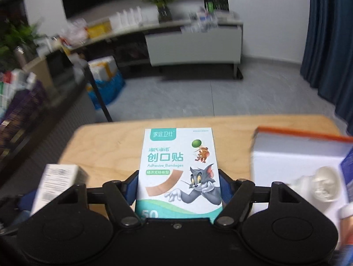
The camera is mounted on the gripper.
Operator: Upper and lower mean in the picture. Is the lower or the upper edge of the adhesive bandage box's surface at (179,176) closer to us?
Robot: Lower
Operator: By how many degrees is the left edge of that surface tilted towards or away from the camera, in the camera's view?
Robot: 2 degrees away
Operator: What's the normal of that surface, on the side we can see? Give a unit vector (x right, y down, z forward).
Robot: x=-0.05, y=-0.63, z=-0.78
